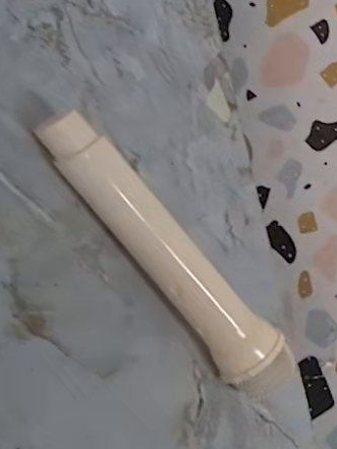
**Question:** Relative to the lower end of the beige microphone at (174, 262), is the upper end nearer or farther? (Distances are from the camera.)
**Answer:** nearer

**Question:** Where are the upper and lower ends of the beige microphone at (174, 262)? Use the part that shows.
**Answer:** (52, 118) and (281, 389)

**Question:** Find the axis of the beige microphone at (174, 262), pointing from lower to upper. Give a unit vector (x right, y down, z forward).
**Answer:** x=-0.57, y=-0.78, z=-0.26

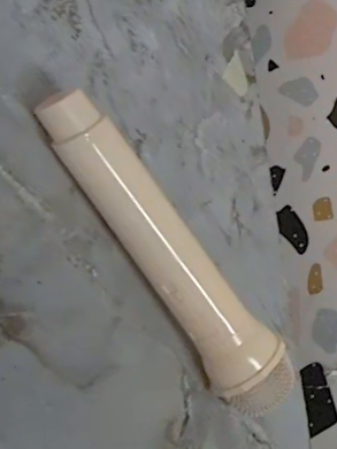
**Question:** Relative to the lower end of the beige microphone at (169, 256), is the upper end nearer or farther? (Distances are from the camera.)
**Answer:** nearer

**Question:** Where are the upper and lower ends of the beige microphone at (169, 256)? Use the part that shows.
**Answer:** (55, 95) and (276, 407)

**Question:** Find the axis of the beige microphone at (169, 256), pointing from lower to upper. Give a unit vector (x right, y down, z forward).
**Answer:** x=-0.53, y=-0.80, z=-0.29

